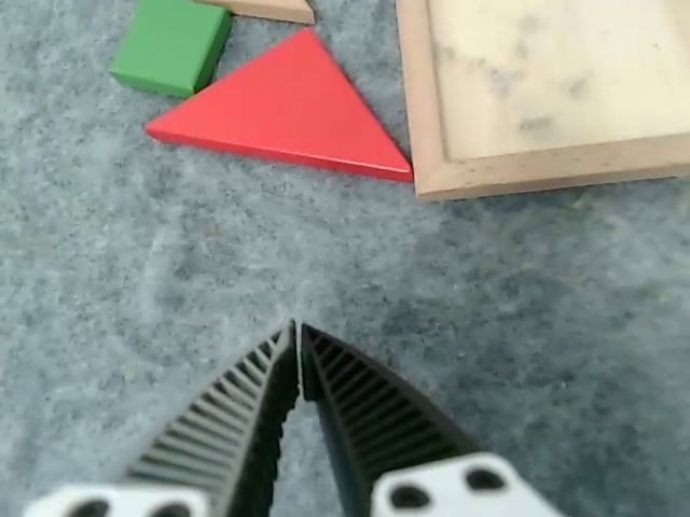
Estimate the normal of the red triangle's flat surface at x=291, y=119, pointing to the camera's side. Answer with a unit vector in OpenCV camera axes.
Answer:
(-0.14, -0.25, -0.96)
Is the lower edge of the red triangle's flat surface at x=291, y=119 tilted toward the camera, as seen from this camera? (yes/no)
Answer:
yes
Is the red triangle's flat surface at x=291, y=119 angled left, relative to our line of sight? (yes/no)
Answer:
yes
